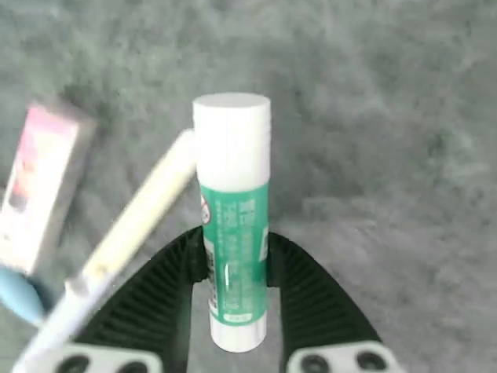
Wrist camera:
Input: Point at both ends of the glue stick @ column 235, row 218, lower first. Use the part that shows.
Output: column 240, row 352 and column 229, row 93
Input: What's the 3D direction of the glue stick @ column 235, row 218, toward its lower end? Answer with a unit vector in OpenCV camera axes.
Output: [0.02, 0.90, 0.43]
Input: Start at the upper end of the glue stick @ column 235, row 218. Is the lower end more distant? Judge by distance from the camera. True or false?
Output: True.
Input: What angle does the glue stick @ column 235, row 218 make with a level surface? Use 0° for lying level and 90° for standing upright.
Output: 5°.
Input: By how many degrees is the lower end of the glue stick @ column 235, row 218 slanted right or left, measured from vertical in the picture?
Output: Right by 2°.
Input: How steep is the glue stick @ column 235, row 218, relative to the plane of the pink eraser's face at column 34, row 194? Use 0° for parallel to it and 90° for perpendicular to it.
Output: 6°.
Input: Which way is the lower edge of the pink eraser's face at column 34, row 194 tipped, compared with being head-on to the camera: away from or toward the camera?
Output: Away.
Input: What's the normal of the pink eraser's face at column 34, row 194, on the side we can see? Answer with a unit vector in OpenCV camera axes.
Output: [-0.03, 0.34, -0.94]
